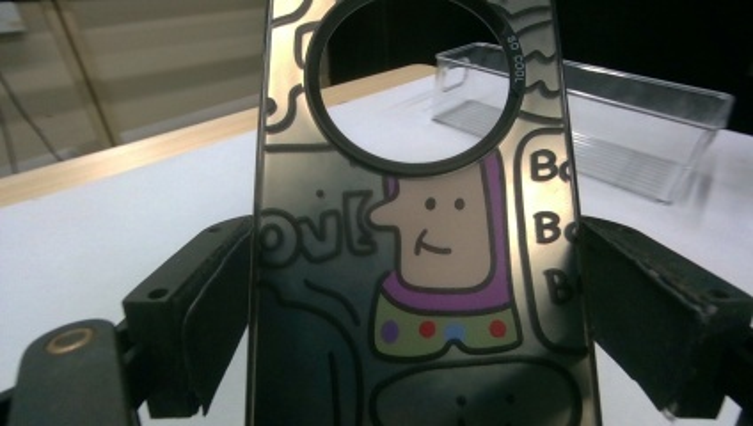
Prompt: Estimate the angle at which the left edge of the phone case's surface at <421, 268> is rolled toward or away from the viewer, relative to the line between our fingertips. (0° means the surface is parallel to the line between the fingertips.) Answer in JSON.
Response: {"direction": "none", "degrees": 0}

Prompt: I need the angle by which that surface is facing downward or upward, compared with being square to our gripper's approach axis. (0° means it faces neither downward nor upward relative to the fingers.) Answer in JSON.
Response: {"direction": "up", "degrees": 30}

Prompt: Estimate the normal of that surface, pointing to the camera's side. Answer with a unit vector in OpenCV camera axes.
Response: [-0.01, -0.20, -0.98]

